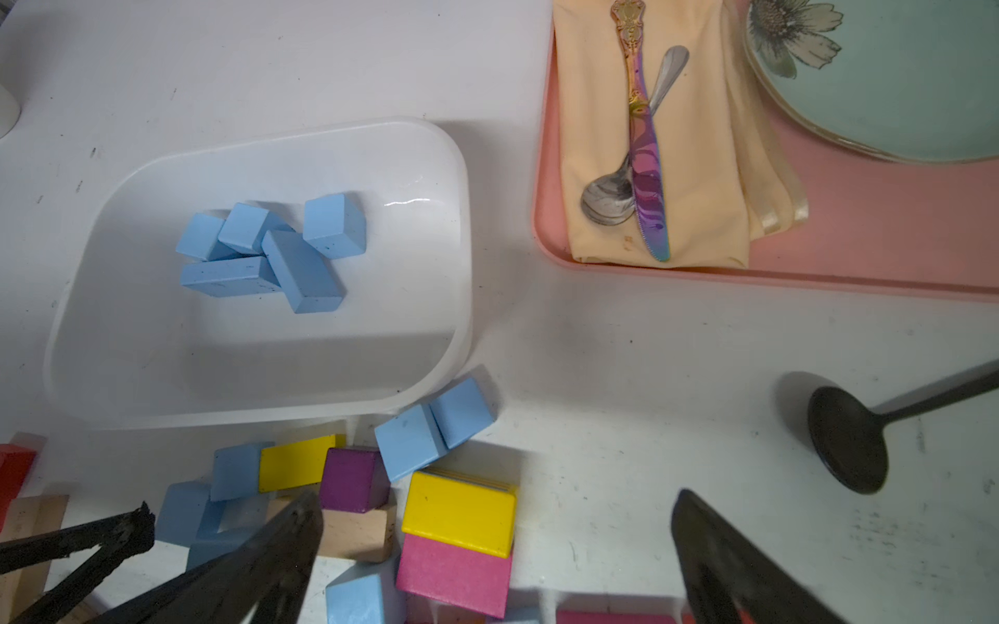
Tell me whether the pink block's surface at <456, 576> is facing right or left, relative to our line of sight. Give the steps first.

Normal (right, down, forward): (-0.11, -0.22, -0.97)
Result: Left.

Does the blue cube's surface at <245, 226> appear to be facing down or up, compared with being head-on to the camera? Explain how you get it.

Normal (right, down, forward): (-0.11, -0.29, -0.95)
Result: Up.

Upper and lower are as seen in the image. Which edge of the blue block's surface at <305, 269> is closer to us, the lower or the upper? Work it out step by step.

Normal (right, down, forward): (0.60, -0.63, -0.50)
Result: Lower.

